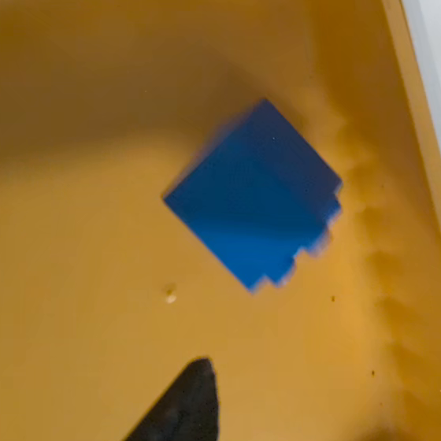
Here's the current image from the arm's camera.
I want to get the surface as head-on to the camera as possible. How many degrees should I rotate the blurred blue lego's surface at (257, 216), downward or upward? Turn it 2° down.
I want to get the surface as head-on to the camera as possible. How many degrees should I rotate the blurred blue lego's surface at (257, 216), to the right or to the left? Turn it 5° right.
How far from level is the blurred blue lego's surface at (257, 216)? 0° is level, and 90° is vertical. 10°.
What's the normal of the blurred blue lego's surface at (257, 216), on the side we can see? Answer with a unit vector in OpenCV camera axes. (-0.15, -0.03, -0.99)
